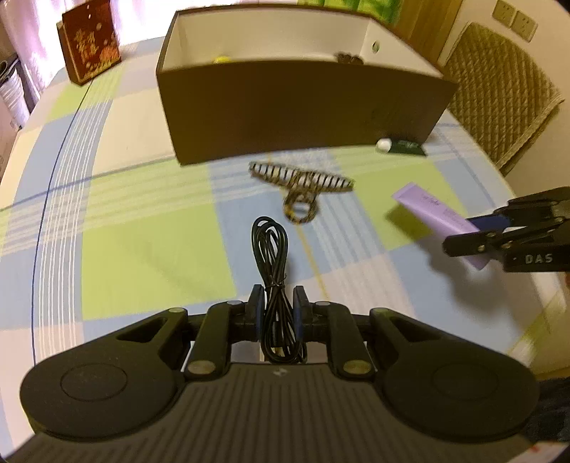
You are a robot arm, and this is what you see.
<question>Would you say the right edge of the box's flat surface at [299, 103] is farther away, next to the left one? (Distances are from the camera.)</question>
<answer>Yes</answer>
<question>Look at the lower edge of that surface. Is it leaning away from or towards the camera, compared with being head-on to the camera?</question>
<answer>Away from the camera</answer>
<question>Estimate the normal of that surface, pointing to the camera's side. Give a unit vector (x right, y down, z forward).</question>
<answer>x=0.24, y=0.87, z=-0.42</answer>
